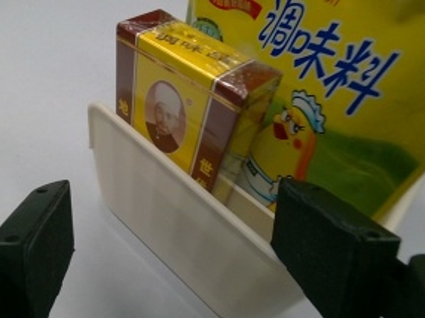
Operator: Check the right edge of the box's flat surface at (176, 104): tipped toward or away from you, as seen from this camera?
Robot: toward me
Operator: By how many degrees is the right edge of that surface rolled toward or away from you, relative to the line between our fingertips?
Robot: toward me by 43°
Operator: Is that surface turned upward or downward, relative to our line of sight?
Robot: downward
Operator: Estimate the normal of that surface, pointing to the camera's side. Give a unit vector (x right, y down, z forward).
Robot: x=-0.55, y=0.46, z=-0.69
